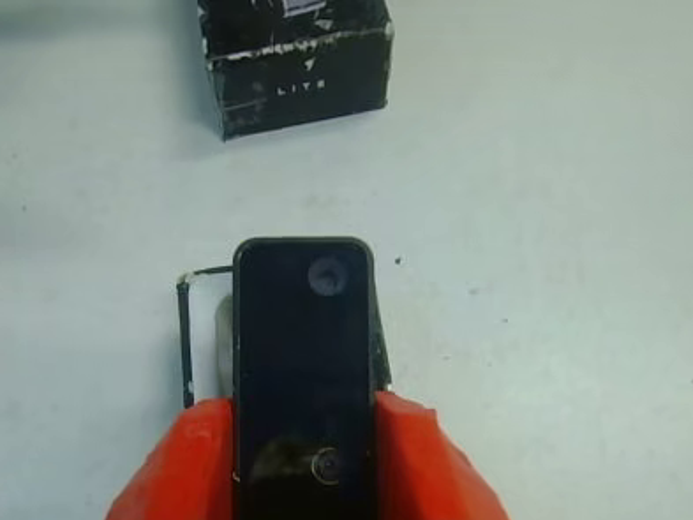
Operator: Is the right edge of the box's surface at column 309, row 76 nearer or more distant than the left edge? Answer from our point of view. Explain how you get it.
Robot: Normal (right, down, forward): x=0.23, y=0.74, z=-0.63
Result: More distant.
